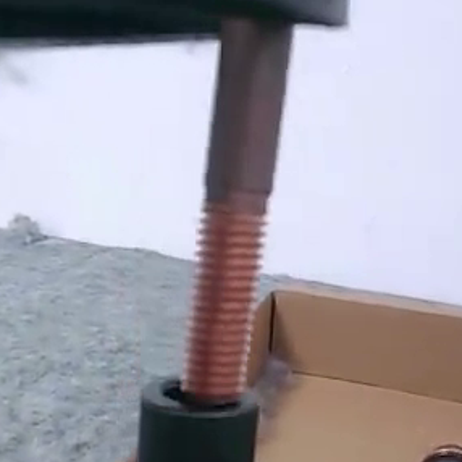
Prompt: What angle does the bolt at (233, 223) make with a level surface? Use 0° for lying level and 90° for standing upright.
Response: 75°

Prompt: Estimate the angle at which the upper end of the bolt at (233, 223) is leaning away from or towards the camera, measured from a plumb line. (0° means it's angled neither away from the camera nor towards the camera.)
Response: Away by 14°

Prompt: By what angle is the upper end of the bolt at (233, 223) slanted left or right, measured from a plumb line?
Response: Right by 6°

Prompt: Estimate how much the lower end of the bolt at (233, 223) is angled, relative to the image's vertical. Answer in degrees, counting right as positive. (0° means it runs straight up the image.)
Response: -7

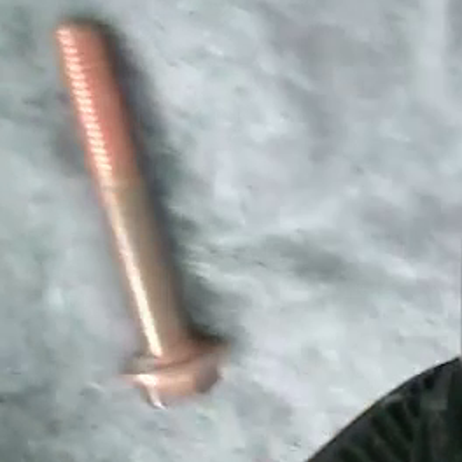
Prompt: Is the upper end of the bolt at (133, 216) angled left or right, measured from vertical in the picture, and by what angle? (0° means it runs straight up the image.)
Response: Left by 16°

